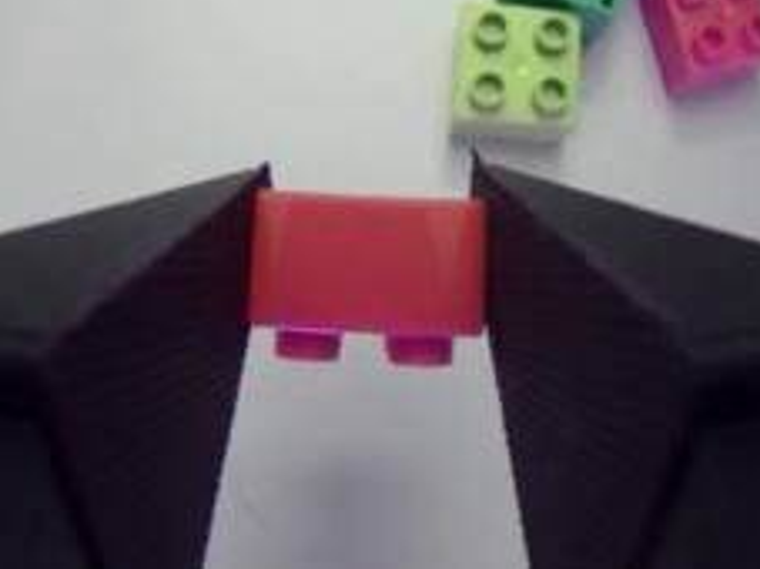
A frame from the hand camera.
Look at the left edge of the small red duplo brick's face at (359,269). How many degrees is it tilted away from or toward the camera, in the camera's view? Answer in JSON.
{"direction": "away", "degrees": 2}
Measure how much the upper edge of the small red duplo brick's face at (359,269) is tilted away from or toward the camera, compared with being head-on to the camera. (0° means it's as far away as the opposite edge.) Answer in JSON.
{"direction": "toward", "degrees": 5}
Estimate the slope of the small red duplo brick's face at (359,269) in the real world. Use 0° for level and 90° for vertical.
7°
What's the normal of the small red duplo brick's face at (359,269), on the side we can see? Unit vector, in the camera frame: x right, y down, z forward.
[-0.01, 0.11, -0.99]
